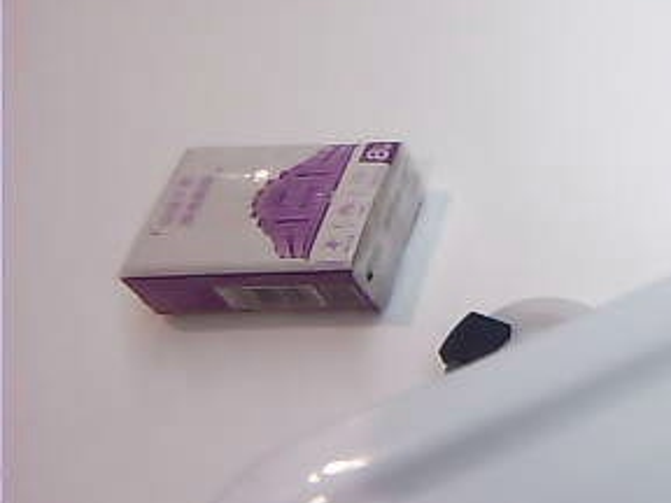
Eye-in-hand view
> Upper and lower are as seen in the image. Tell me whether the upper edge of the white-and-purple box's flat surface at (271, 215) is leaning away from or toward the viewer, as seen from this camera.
Away
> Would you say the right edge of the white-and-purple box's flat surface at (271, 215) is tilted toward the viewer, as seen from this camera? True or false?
True
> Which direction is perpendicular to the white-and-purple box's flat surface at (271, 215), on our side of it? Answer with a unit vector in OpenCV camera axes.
[-0.36, -0.61, -0.71]
